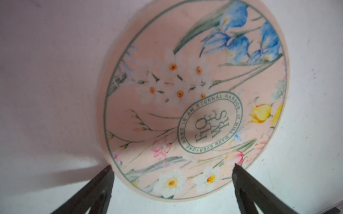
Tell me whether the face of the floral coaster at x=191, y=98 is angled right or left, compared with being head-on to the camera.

right

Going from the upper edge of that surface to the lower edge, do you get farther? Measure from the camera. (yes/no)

yes

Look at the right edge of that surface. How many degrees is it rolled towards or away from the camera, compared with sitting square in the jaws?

away by 16 deg

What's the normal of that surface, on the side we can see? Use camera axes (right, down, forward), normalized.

[0.27, 0.35, -0.90]

